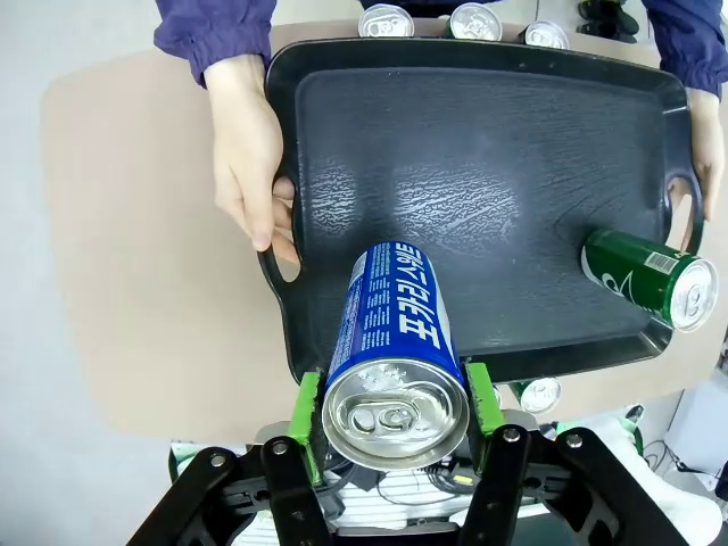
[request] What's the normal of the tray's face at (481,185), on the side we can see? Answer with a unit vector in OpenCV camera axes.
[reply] (0.02, 0.25, -0.97)
